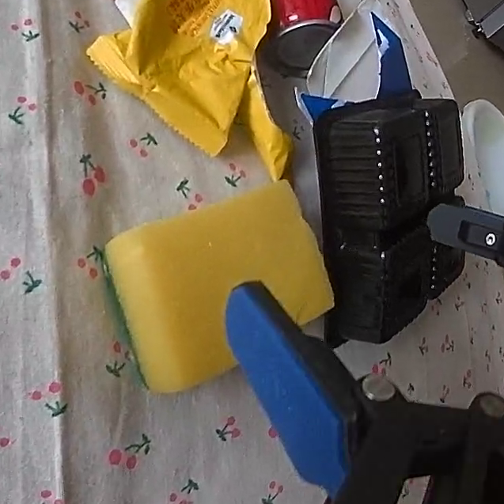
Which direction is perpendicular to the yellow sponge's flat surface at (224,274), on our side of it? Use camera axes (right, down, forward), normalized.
(0.60, -0.21, -0.77)

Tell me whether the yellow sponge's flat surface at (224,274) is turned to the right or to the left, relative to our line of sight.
Right.

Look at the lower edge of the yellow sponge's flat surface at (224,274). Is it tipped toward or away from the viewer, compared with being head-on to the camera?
Toward.

